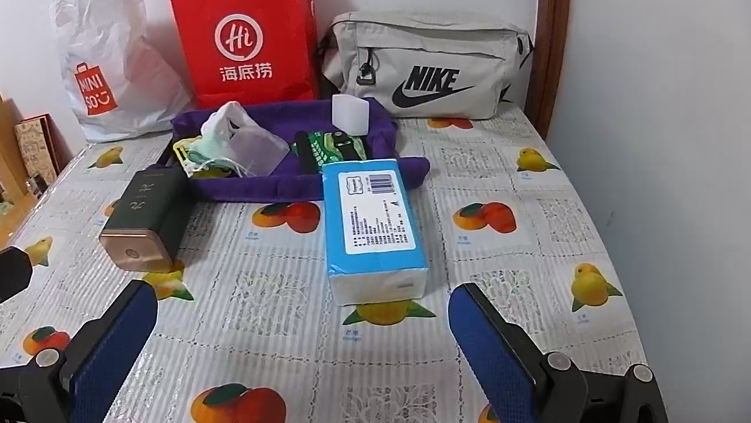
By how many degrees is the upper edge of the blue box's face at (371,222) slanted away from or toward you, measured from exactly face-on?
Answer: 43° away
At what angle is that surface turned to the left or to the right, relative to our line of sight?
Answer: 2° right
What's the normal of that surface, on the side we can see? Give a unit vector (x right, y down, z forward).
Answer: (0.03, -0.70, -0.71)
